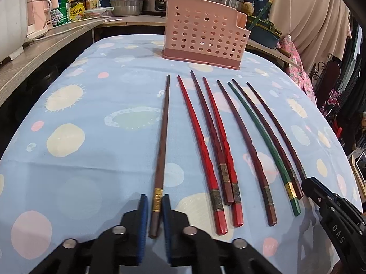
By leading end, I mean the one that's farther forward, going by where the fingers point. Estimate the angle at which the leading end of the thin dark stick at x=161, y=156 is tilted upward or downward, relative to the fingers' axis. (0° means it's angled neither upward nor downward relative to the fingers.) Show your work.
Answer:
Ends: upper x=168, y=74; lower x=153, y=238
Axis, lower to upper (right, down, forward): (-0.01, -0.74, 0.67)
Fingers: (-0.18, -0.15, 0.97)
Result: up by 40°
